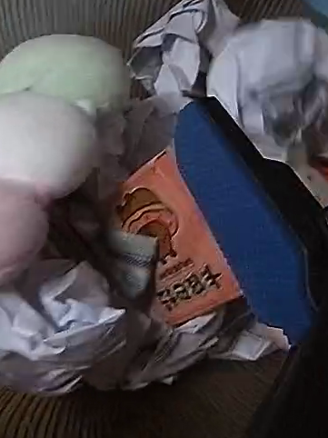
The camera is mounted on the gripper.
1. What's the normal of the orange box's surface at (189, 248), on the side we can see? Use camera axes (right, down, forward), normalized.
[-0.48, 0.40, -0.78]
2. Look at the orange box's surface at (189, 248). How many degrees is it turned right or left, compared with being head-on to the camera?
Left by 29°
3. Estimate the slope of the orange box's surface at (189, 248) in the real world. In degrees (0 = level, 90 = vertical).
74°
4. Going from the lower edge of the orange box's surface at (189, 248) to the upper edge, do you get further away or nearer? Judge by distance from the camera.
Nearer
